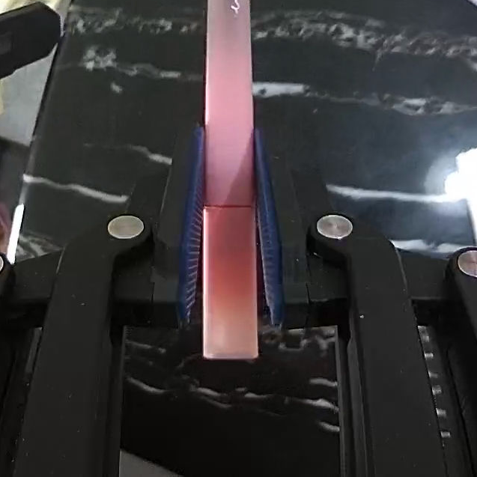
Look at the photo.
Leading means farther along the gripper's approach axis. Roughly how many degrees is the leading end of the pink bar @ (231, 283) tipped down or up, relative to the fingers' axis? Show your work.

Ends: upper (229, 207); lower (232, 359)
Axis, lower to upper (right, down, forward): [-0.02, -1.00, -0.07]
Fingers: [-0.02, -0.68, 0.73]
Result: Up by 52°

